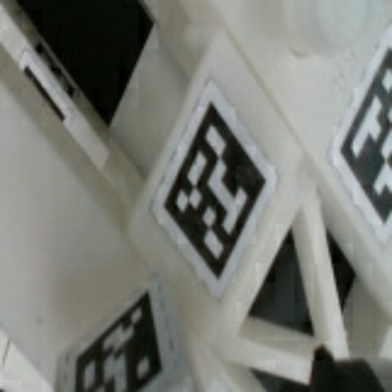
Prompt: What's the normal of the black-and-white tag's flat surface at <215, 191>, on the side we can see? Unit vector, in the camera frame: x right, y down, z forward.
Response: (0.27, 0.24, -0.93)

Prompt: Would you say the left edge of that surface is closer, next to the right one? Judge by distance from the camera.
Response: yes

